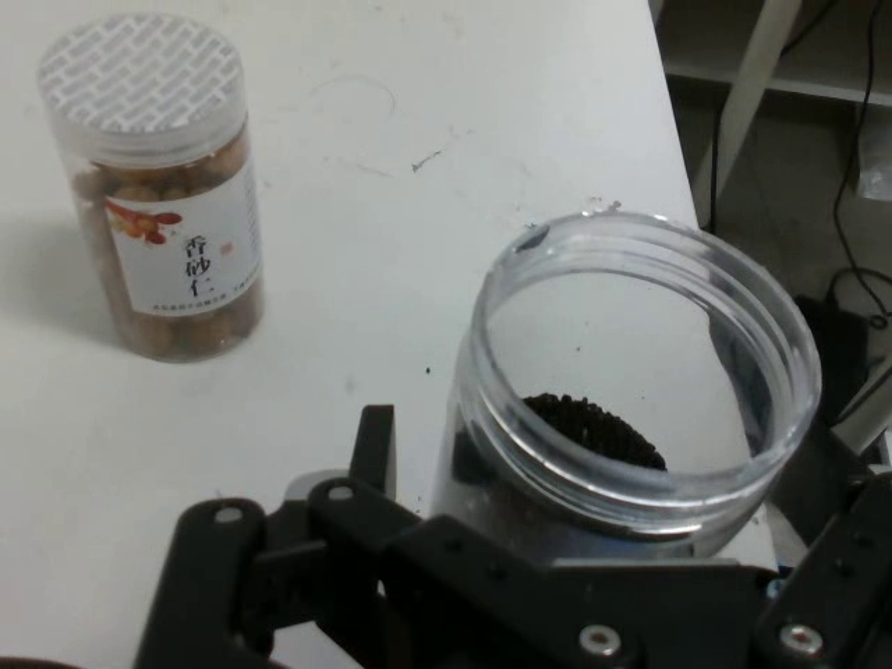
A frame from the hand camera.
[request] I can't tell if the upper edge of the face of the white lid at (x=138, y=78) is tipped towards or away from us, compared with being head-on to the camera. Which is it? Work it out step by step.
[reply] Normal (right, down, forward): [0.11, -0.61, -0.79]
Result: Away
